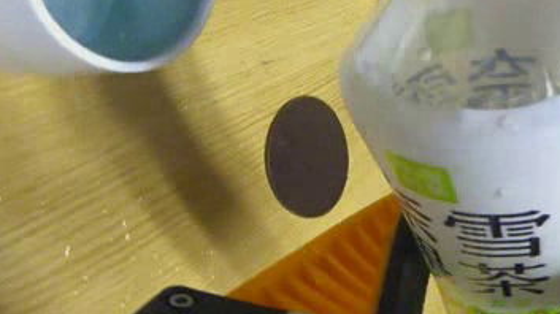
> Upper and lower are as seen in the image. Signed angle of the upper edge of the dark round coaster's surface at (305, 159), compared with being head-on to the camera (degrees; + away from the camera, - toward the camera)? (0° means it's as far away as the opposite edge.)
2
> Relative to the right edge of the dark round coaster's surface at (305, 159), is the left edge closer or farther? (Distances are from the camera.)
closer
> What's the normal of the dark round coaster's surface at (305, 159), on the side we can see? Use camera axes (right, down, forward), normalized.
x=0.75, y=-0.02, z=-0.66
